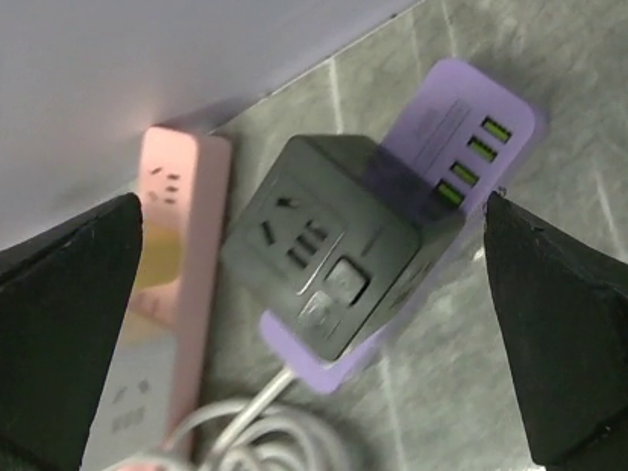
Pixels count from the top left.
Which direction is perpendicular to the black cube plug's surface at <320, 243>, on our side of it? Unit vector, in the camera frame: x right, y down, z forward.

x=-0.45, y=0.11, z=-0.89

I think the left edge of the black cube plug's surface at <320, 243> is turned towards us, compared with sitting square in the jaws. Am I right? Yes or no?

no

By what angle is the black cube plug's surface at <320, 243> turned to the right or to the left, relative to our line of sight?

26 degrees left

